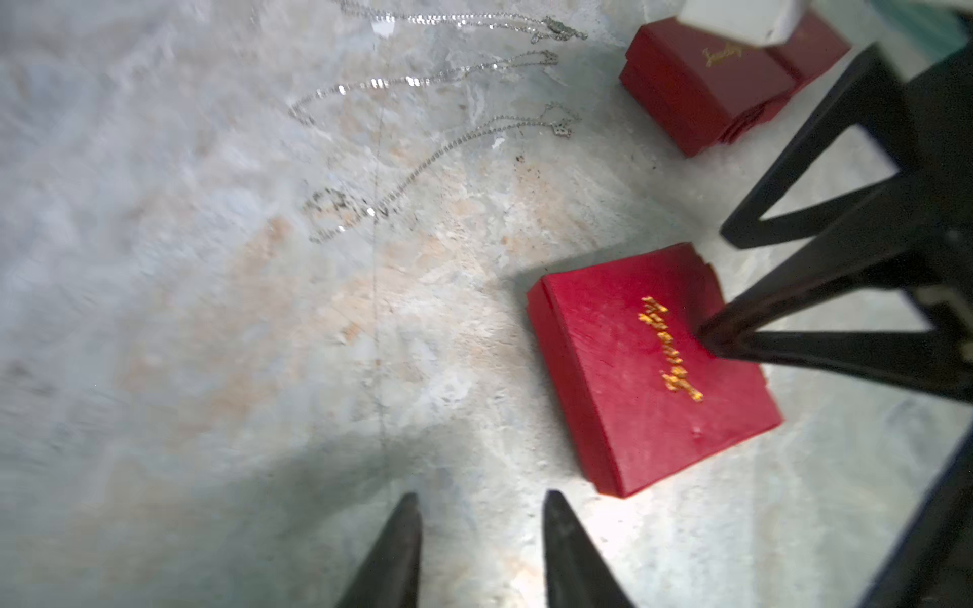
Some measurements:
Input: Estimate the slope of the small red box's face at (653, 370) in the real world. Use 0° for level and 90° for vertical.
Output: 2°
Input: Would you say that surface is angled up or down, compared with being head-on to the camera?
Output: Up
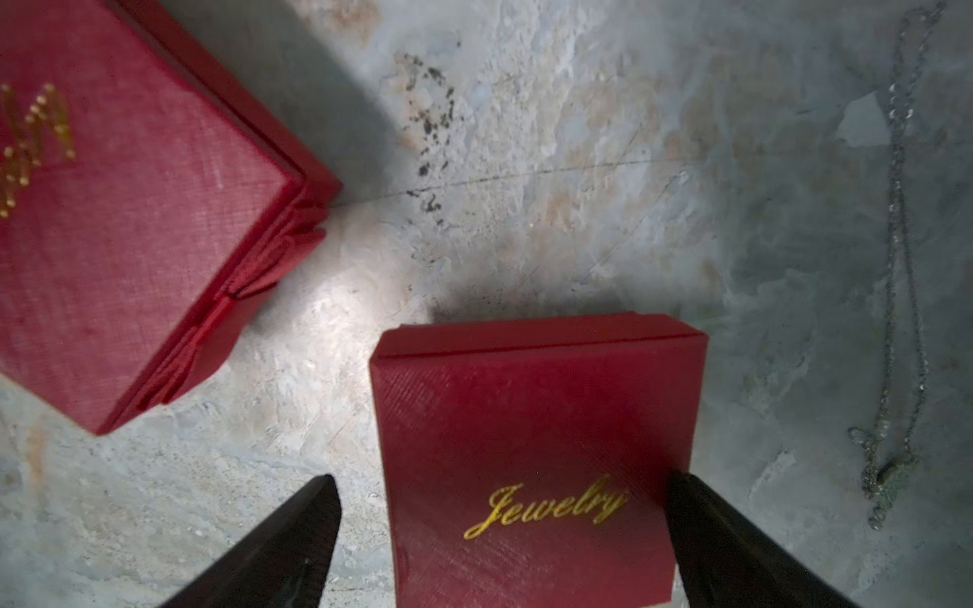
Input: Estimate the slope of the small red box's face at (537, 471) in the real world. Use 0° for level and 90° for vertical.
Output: 5°
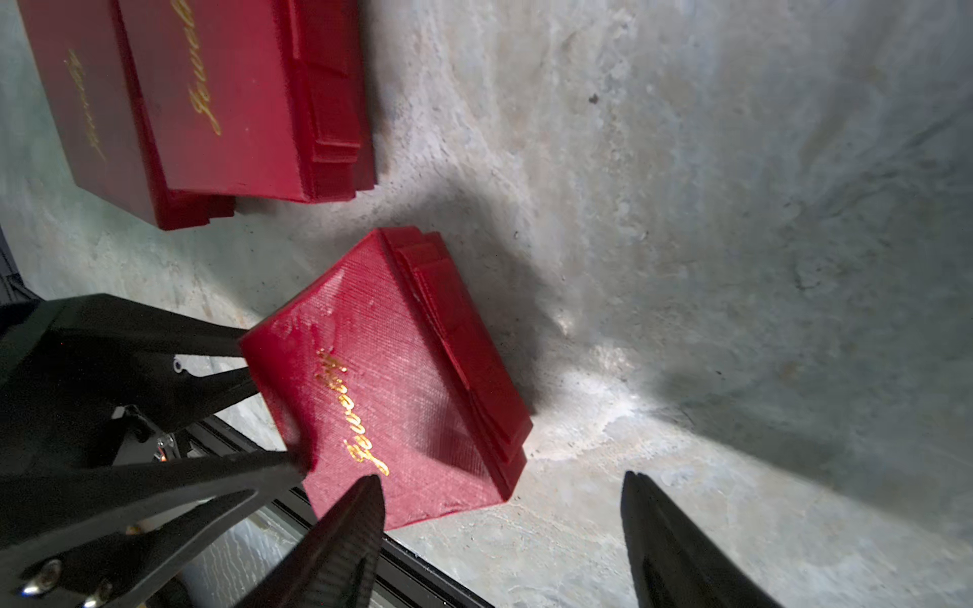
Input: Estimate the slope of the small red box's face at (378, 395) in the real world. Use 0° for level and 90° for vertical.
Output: 7°
